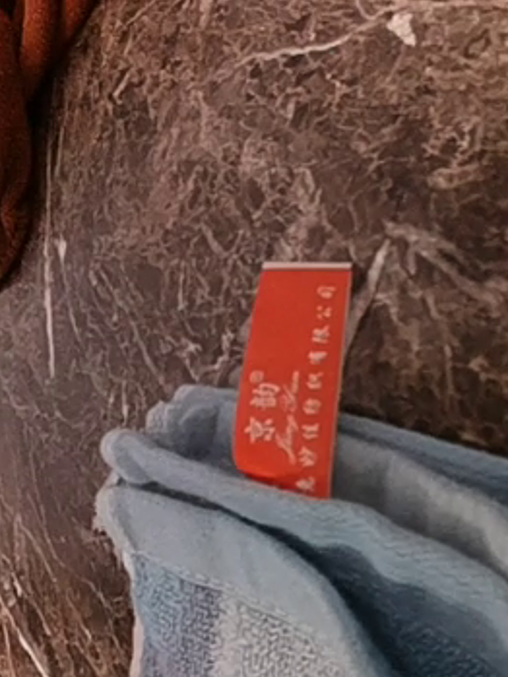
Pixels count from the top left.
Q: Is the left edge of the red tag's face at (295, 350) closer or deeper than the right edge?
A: Deeper
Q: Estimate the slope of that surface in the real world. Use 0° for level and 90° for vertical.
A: 36 deg
